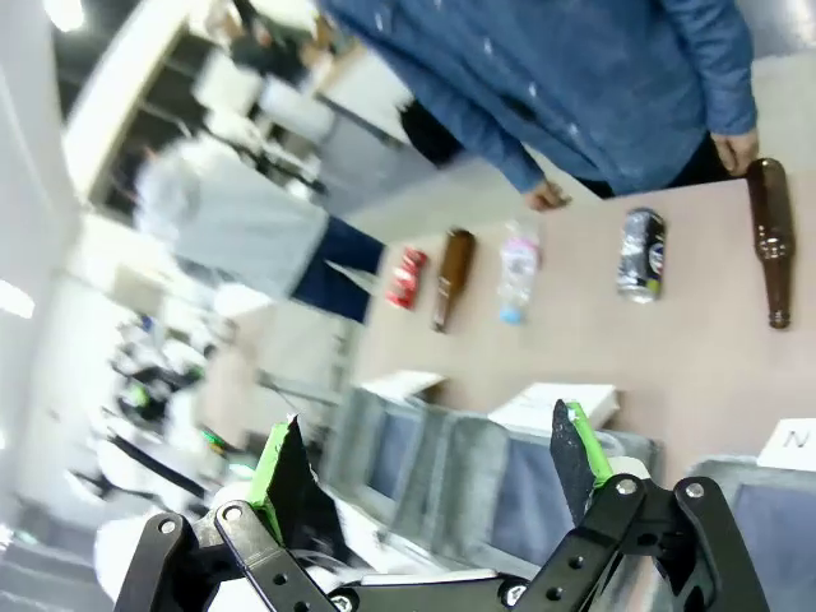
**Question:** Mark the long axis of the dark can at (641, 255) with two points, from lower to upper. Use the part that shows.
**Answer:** (635, 302) and (645, 208)

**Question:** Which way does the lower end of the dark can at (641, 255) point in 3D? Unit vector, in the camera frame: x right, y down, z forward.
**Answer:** x=-0.25, y=0.95, z=-0.18

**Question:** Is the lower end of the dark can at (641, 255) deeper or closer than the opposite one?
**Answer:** closer

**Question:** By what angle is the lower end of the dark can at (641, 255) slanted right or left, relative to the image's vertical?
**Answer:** 6 deg left

